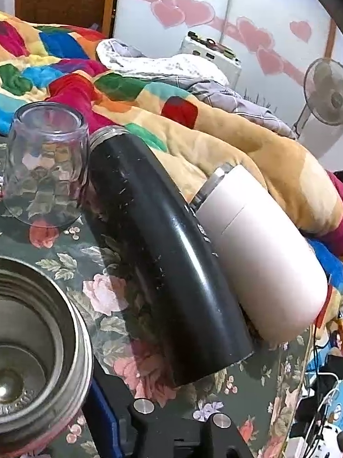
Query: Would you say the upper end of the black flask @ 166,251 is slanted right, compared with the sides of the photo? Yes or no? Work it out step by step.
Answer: Ends: upper 101,136; lower 209,375
Result: No
